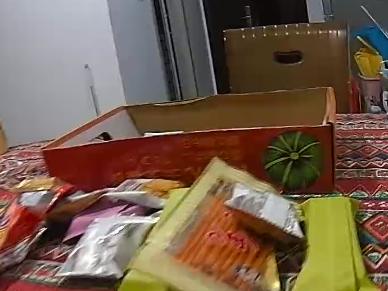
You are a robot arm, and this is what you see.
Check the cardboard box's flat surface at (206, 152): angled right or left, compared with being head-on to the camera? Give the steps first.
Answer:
Normal (right, down, forward): [-0.28, 0.34, -0.90]
Result: Left.
